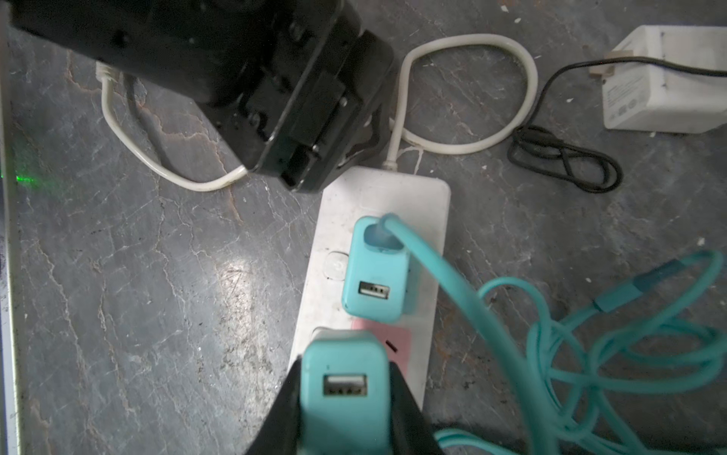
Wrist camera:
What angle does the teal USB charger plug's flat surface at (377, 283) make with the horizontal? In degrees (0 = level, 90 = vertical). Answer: 5 degrees
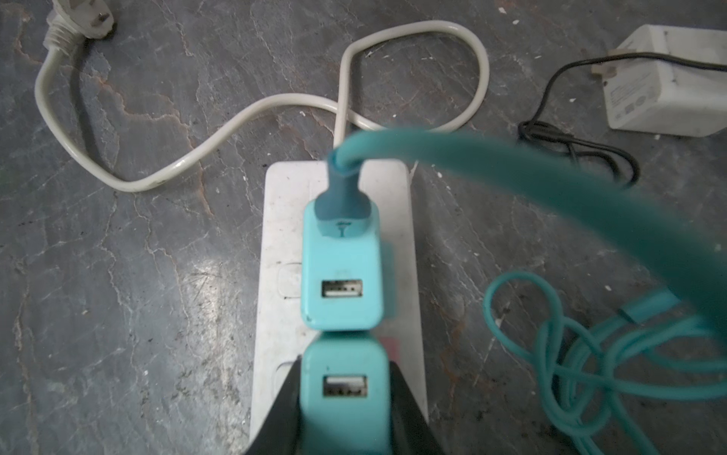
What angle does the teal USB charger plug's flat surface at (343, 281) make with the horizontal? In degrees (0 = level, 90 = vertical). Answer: 2 degrees
